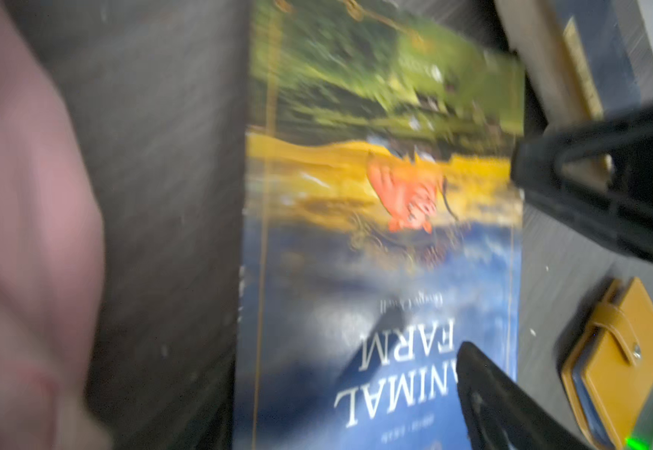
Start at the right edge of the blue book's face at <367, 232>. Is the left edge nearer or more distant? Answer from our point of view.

Nearer

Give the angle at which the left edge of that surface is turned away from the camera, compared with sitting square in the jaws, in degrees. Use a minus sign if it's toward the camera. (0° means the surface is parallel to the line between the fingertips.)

-26

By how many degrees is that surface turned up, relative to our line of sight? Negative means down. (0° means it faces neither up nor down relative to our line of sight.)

-3

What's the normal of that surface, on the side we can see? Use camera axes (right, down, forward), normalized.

[0.36, 0.02, -0.93]

